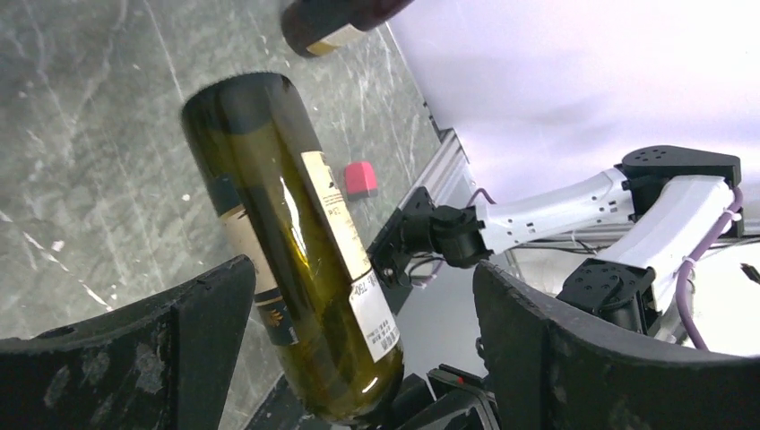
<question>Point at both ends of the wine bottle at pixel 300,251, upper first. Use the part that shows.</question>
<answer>231,76 and 370,426</answer>
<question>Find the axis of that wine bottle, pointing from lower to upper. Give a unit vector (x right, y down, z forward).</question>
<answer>x=-0.36, y=-0.93, z=-0.03</answer>
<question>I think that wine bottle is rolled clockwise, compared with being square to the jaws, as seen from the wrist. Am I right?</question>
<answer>no</answer>
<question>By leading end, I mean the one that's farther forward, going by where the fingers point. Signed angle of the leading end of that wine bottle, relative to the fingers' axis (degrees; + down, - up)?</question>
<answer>-41</answer>
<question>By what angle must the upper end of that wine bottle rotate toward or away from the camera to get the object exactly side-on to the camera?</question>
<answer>turn it away from the camera by 3°</answer>
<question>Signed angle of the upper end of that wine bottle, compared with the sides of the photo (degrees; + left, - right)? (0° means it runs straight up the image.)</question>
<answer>22</answer>
